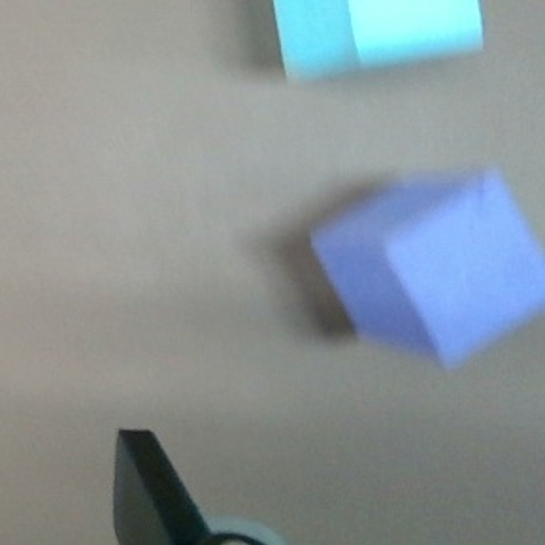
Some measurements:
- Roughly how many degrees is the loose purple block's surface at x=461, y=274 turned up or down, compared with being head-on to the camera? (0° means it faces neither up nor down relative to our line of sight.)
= Down by 5 degrees.
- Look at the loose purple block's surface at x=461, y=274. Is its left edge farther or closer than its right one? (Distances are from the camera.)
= Closer.
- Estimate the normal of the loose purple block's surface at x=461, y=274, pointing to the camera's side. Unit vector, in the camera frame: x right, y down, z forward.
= x=0.44, y=0.08, z=-0.89
